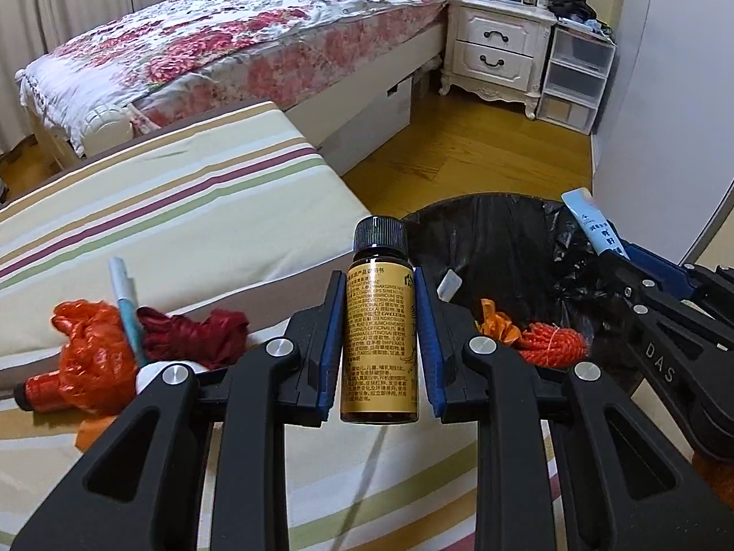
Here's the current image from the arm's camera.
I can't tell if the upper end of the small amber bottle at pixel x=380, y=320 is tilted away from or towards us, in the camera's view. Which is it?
away
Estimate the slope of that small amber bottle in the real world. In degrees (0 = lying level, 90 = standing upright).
12 deg
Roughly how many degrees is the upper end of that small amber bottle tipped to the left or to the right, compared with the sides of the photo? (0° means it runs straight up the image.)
1 deg right
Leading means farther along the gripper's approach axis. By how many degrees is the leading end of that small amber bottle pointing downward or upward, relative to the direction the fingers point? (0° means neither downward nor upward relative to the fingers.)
38 deg up
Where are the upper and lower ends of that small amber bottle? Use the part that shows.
x=381, y=216 and x=379, y=424
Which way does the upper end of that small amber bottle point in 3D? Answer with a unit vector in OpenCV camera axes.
(0.03, -0.92, 0.39)
